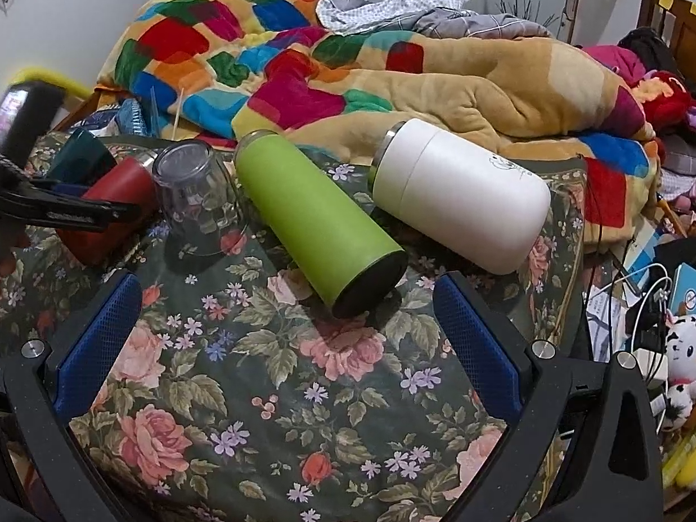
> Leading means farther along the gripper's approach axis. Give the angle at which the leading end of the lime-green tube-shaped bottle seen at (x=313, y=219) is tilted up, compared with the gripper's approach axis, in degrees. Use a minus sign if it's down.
26
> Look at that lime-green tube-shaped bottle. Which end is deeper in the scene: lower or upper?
upper
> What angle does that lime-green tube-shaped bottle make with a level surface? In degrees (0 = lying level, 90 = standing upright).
0°
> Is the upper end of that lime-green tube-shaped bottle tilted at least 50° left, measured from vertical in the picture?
no
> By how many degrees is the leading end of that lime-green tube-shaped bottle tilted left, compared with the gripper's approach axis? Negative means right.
29
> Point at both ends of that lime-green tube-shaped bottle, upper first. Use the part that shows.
(x=248, y=134) and (x=377, y=304)
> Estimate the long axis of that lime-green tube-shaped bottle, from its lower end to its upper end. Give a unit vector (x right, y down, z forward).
x=-0.55, y=-0.72, z=0.43
